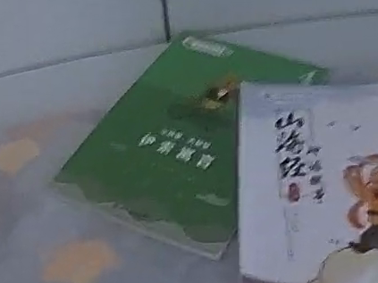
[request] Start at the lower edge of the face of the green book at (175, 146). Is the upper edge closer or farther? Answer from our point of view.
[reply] Farther
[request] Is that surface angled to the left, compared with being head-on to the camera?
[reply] Yes
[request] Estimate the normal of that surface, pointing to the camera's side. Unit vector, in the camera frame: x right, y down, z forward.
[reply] (-0.13, -0.69, -0.71)
